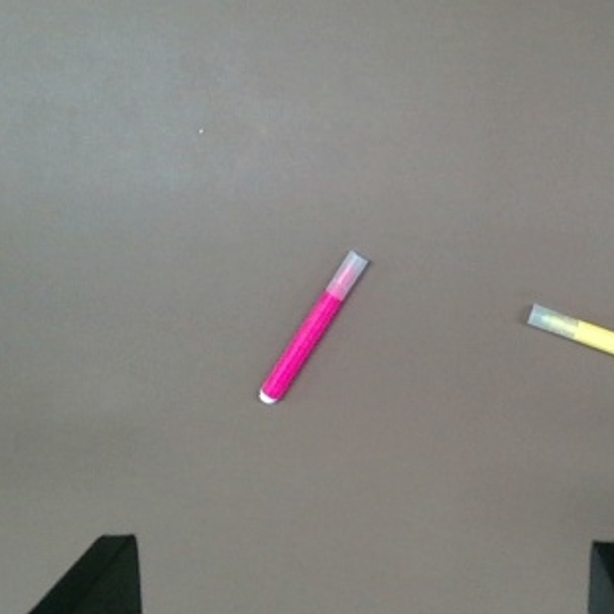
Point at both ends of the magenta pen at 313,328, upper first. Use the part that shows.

360,255 and 264,402

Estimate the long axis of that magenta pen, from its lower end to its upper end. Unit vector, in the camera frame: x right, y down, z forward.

x=0.53, y=-0.83, z=-0.18

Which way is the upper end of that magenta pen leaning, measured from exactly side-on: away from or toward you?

Toward me

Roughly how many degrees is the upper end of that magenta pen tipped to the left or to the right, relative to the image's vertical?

To the right by 33 deg

